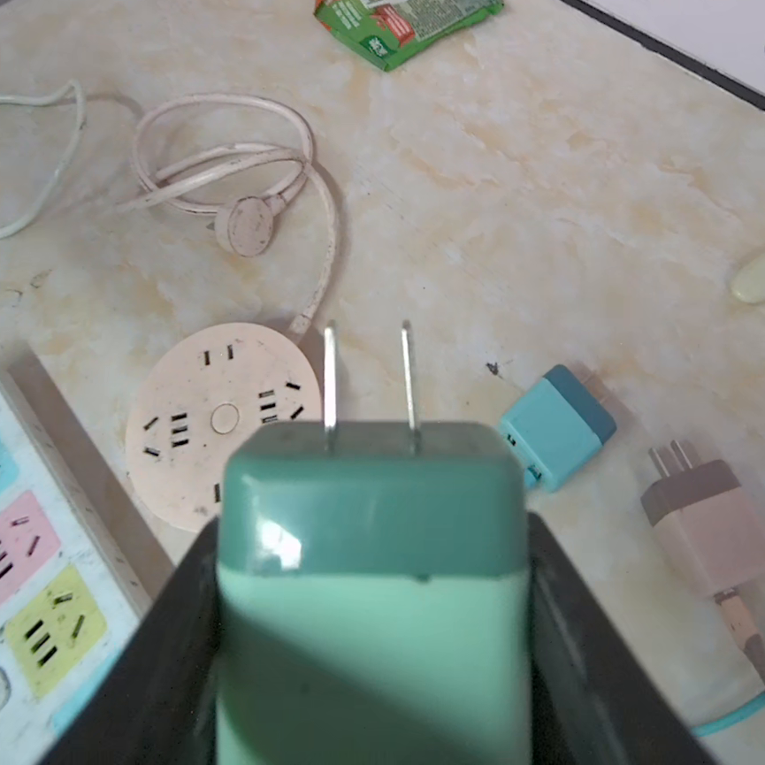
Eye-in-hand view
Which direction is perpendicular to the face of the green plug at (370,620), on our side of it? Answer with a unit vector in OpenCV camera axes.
[0.00, 0.18, -0.98]
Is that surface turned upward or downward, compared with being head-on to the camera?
downward
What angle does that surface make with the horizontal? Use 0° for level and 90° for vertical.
31 degrees
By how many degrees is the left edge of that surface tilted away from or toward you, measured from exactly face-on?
1 degree away from me
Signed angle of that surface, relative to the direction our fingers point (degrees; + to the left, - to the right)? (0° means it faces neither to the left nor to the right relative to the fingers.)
2
